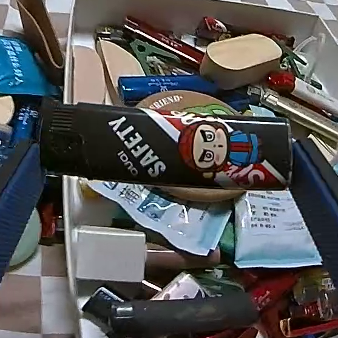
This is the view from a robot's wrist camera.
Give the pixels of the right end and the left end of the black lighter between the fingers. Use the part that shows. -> <293, 158> and <37, 133>
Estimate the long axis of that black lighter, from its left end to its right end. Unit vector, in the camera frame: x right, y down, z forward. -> [0.99, 0.10, 0.03]
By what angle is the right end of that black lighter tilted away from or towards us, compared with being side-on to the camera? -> Away by 1°
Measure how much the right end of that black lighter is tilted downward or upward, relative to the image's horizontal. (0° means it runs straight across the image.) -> Down by 6°
